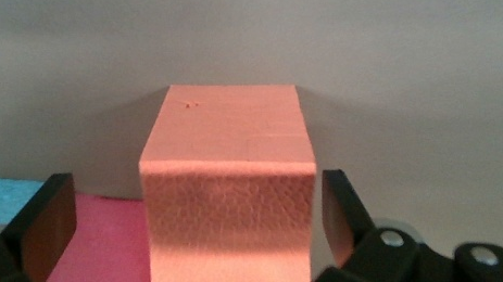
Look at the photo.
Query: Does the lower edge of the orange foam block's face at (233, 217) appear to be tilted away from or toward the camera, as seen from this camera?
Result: away
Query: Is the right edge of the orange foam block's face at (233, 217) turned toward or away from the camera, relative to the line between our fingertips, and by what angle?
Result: 4 deg toward
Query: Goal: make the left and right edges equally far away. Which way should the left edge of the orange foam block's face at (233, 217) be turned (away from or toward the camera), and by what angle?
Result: turn it 4 deg toward the camera
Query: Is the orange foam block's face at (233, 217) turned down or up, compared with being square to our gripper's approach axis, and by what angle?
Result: 9 deg down
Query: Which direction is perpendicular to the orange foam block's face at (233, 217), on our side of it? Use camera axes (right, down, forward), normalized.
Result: x=-0.01, y=0.52, z=-0.86
